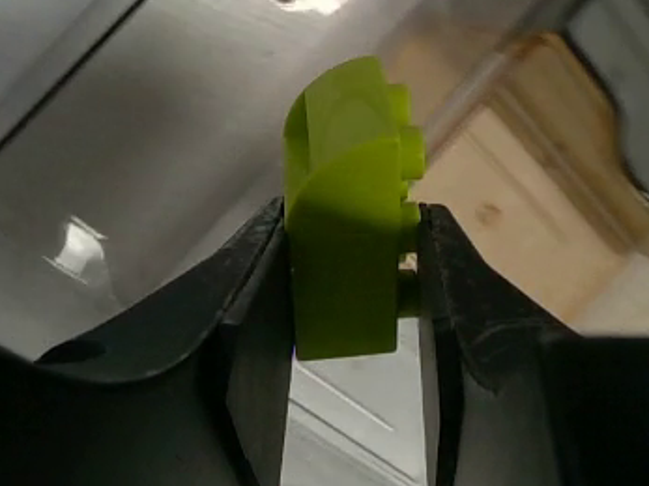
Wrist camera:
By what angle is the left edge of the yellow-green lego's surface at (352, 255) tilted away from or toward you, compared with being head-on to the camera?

5° toward

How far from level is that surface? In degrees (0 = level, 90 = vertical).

18°

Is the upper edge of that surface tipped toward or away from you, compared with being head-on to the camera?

toward

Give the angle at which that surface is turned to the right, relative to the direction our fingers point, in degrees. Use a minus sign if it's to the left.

8

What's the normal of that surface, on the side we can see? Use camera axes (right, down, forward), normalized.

(0.04, 0.52, -0.85)

